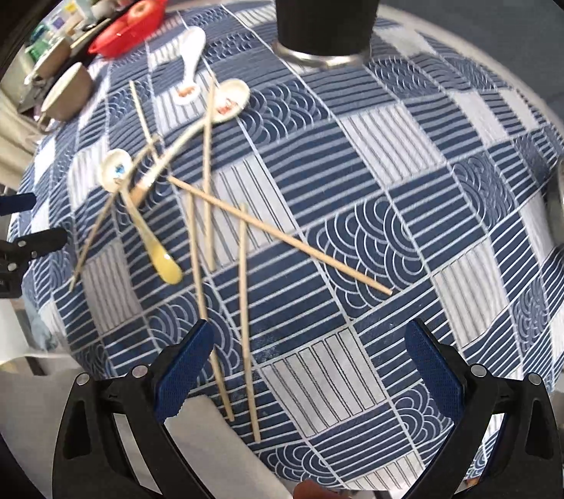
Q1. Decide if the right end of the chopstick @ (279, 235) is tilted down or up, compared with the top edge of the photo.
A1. down

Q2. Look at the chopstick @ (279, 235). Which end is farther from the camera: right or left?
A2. left

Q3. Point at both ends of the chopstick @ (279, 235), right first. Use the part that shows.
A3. (392, 294) and (168, 177)

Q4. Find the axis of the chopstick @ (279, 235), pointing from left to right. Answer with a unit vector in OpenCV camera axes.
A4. (0.88, 0.46, -0.14)

